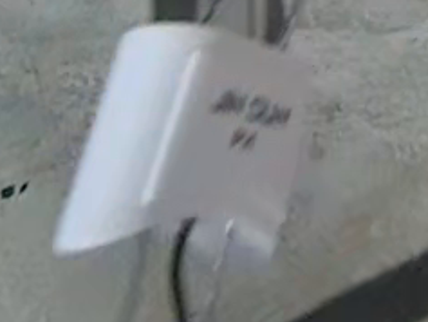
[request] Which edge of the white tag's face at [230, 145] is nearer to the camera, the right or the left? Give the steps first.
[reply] Normal (right, down, forward): [0.78, 0.11, -0.61]
Result: left
